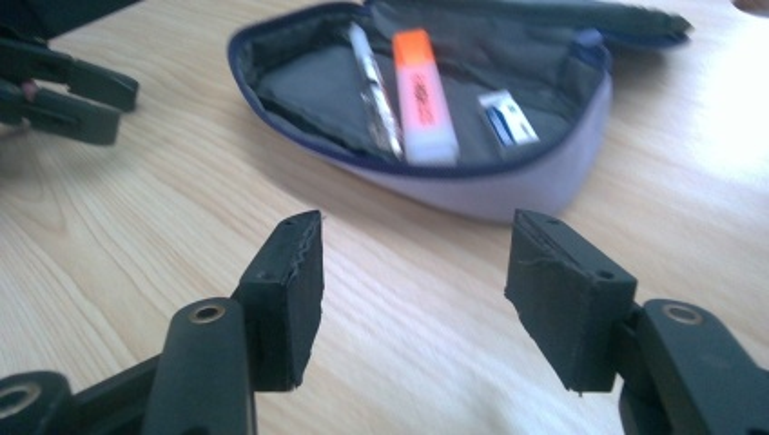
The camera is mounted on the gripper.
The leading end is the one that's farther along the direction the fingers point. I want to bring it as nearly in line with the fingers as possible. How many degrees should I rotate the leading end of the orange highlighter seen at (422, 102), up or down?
Turn it 34° down
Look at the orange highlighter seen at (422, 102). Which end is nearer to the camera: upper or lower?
The lower end
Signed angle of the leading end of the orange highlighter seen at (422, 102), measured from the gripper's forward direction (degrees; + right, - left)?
-4
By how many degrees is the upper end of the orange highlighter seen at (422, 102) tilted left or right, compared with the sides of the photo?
11° left
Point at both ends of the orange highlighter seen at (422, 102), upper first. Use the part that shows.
(408, 30) and (435, 168)
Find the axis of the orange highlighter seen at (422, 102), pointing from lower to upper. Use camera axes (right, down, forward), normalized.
(-0.06, -0.78, 0.62)
